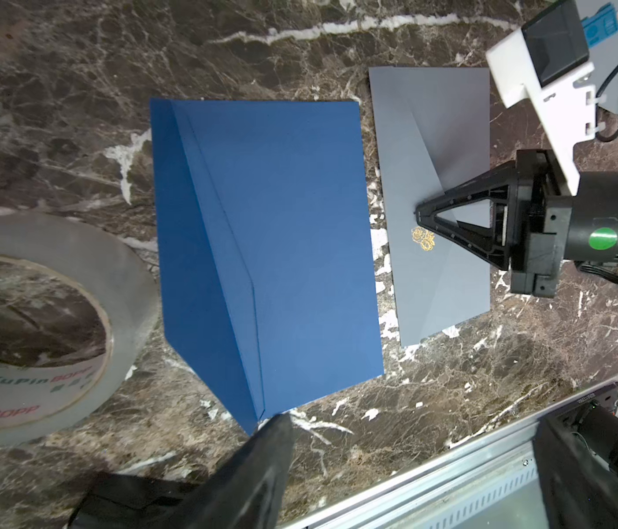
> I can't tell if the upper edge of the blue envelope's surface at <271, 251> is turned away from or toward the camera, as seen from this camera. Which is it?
Toward
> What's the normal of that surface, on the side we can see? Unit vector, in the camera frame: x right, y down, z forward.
x=0.15, y=0.28, z=-0.95
